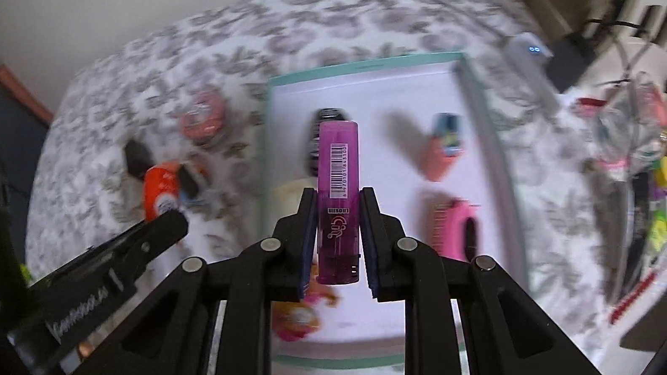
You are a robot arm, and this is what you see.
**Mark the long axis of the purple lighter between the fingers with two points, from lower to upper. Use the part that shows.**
column 337, row 284 and column 339, row 121

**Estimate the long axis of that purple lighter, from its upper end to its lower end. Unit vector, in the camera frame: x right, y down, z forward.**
x=-0.01, y=1.00, z=-0.06

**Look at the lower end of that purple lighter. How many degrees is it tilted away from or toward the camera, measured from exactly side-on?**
0°

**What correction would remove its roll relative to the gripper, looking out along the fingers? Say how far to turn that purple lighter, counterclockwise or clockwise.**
turn it counterclockwise by 1°

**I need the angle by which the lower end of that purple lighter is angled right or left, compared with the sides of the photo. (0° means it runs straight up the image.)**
left by 1°

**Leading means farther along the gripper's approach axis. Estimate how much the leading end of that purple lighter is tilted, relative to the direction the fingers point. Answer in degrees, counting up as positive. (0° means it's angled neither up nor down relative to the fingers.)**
58

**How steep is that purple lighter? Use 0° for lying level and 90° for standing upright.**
11°

